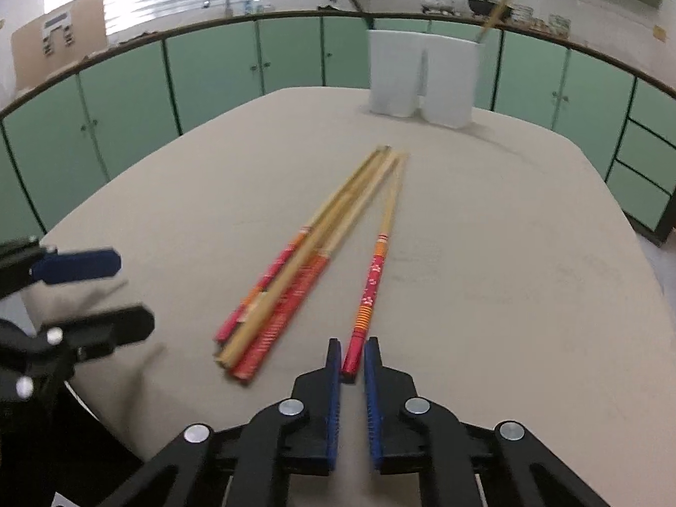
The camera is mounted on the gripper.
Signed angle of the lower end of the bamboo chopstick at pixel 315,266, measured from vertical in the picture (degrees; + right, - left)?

-35

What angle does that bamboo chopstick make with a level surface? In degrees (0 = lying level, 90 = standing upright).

1 deg

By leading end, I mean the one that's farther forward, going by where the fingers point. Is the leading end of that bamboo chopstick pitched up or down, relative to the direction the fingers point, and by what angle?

up by 29 deg

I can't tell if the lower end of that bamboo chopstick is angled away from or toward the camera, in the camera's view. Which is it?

toward the camera

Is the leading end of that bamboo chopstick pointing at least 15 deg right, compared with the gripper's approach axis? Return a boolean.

true

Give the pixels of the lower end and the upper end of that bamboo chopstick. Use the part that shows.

238,380 and 397,155

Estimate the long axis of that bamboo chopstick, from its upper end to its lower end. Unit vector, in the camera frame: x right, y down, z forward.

(-0.40, 0.60, -0.69)

